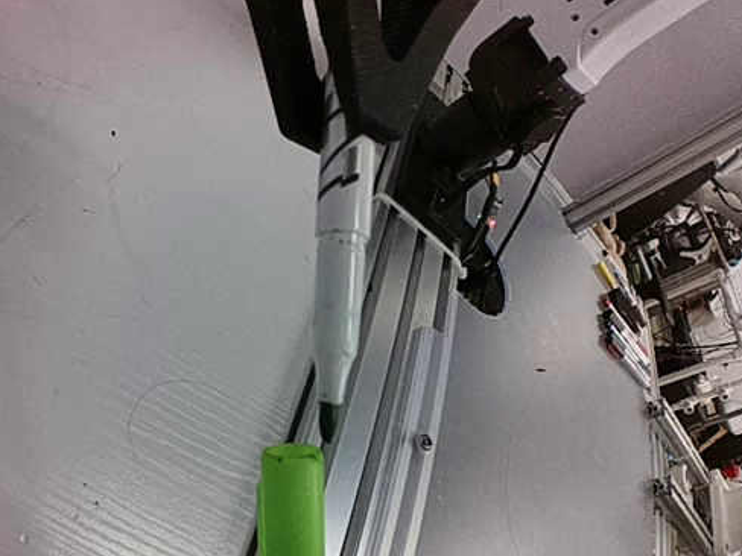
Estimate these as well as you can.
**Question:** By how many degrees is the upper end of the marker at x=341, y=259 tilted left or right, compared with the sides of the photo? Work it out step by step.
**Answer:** Ends: upper x=350, y=77; lower x=329, y=441
Result: Right by 3°

